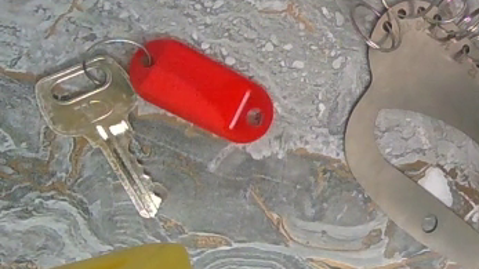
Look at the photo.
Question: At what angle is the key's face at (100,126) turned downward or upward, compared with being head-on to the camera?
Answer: 8 degrees downward

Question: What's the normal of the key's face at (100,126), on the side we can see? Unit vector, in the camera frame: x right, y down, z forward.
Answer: (0.25, 0.15, -0.96)

